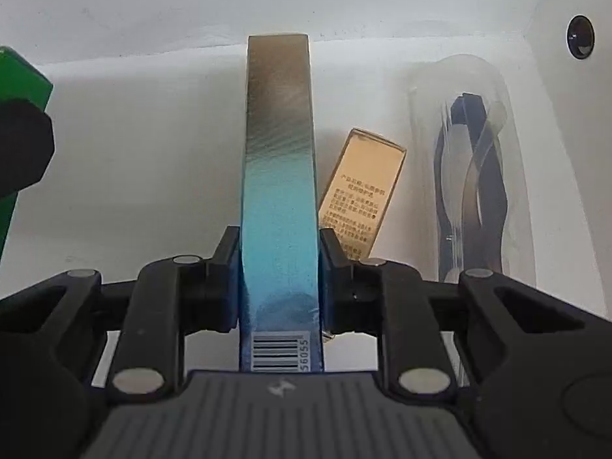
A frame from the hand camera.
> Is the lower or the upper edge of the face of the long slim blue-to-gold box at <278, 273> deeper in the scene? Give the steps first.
Normal (right, down, forward): [0.04, -0.46, -0.89]
Result: the upper edge
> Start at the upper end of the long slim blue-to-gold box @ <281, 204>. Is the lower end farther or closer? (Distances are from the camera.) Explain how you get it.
Ends: lower <285, 373>; upper <277, 34>
Axis, upper to lower (right, down, forward): [0.04, 0.91, -0.41]
Result: closer
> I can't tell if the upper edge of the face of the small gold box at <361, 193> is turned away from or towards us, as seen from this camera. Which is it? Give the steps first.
Normal (right, down, forward): [0.03, -0.21, -0.98]
Result: away from us
